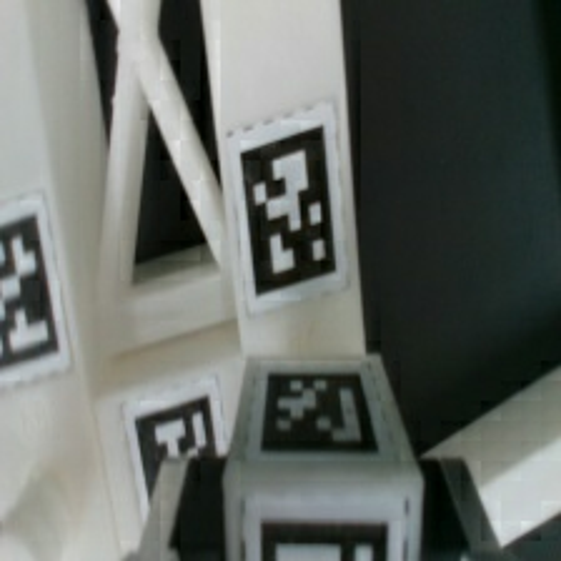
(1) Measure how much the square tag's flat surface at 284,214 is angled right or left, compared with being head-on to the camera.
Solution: 2° left
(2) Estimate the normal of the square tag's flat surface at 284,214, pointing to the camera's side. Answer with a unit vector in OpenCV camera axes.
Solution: (-0.05, 0.23, -0.97)
